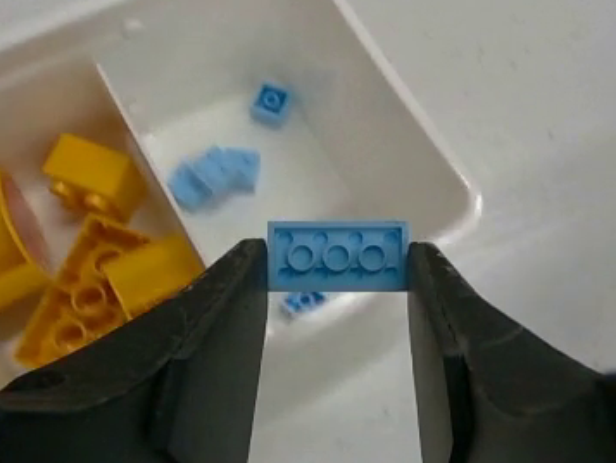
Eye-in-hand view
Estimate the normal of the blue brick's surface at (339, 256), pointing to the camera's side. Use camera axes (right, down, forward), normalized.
[-0.06, -0.17, -0.98]
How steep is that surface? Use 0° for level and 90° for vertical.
9 degrees
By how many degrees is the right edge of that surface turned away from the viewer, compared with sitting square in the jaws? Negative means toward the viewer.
3
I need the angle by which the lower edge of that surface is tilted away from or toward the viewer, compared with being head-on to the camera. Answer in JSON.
{"direction": "toward", "degrees": 7}
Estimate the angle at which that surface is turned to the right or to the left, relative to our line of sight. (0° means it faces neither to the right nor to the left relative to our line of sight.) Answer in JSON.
{"direction": "left", "degrees": 1}
